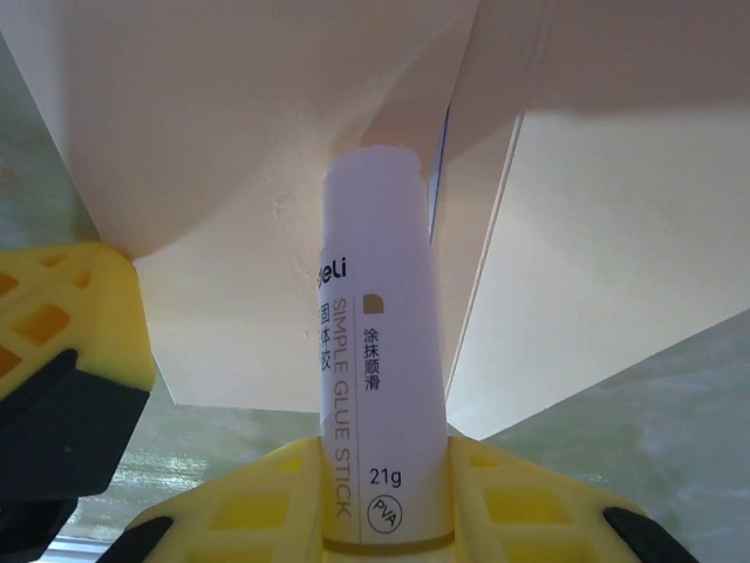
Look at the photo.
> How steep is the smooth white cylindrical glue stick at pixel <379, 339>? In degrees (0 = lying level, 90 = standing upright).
60 degrees
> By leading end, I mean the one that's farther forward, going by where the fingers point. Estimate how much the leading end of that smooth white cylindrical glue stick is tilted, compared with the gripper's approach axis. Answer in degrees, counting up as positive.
48
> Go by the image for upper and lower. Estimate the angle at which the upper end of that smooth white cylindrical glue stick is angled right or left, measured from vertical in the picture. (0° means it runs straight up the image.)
left by 1 degree
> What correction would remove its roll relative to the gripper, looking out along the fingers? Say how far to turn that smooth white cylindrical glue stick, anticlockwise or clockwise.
0 degrees
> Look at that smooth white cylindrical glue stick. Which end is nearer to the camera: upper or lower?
the lower end
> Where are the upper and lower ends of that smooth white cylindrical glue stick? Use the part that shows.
<375, 147> and <383, 552>
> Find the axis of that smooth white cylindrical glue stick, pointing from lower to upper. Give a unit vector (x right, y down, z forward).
x=-0.02, y=-0.96, z=0.30
